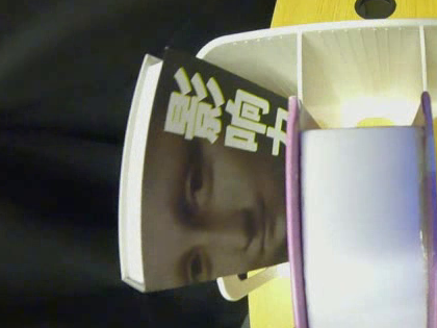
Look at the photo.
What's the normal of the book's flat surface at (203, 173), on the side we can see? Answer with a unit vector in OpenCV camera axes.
[0.69, -0.02, -0.73]
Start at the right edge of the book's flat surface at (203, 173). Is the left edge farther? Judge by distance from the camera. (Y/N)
N
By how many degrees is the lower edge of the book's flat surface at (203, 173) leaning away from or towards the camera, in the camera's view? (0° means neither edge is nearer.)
0°
